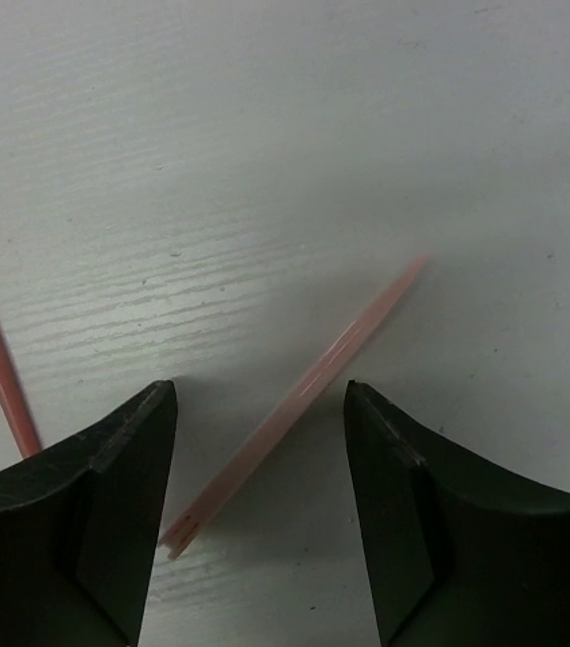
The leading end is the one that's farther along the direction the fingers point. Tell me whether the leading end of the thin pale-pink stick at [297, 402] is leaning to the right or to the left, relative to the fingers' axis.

Right

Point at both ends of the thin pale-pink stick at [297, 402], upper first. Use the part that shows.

[423, 258] and [164, 552]

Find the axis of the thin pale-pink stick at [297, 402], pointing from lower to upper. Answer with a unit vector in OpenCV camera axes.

[0.66, -0.75, 0.01]

